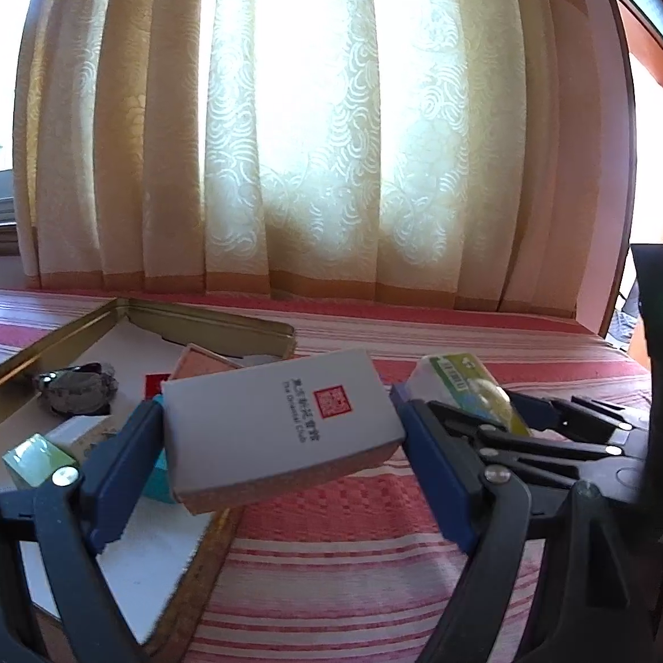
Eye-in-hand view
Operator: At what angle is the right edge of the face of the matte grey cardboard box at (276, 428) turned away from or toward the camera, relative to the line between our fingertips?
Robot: 0 degrees
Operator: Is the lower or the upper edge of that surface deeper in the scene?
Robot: upper
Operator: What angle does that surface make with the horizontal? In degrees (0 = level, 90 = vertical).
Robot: 27 degrees
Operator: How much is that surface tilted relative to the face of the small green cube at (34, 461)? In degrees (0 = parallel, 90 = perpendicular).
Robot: 29 degrees
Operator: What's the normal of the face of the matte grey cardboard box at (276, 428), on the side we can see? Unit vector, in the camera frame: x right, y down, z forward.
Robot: x=0.13, y=-0.62, z=-0.77
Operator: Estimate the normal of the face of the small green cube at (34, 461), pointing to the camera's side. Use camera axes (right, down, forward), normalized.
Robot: x=0.20, y=-0.91, z=-0.37
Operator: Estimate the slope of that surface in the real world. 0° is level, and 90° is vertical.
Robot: 4 degrees
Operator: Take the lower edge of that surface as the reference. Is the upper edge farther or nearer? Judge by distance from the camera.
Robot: farther
